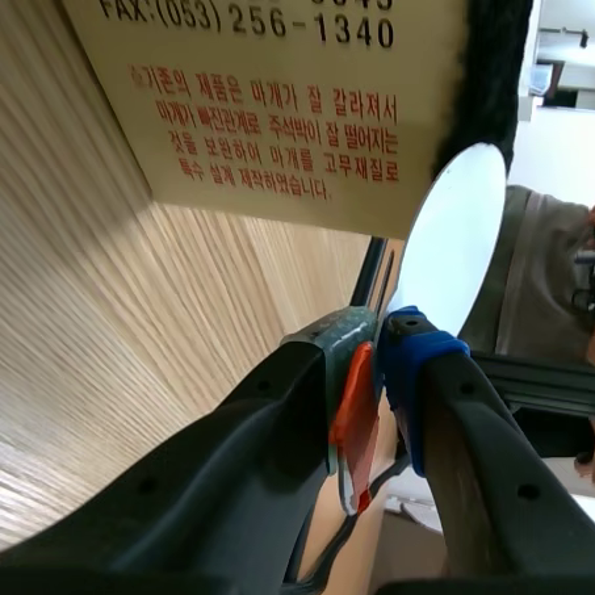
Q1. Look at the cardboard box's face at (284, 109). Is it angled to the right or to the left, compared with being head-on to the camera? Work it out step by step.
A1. Normal (right, down, forward): [-0.37, 0.73, -0.57]
Result: left

